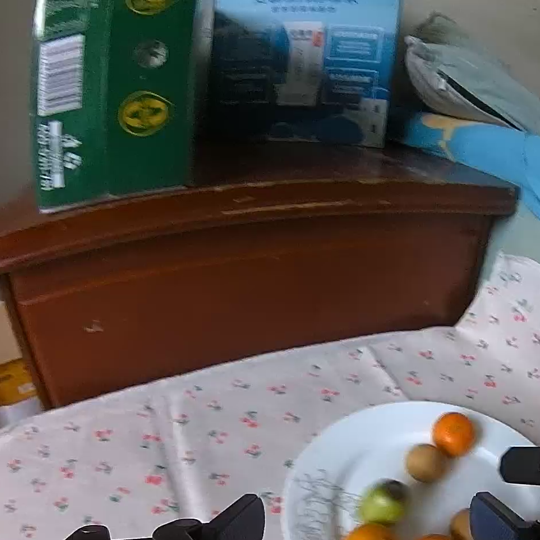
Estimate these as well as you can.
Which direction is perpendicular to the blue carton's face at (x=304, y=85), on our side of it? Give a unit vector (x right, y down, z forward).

[-0.18, 0.39, -0.90]

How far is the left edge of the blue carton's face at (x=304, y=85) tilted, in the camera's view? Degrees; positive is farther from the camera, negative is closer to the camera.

7

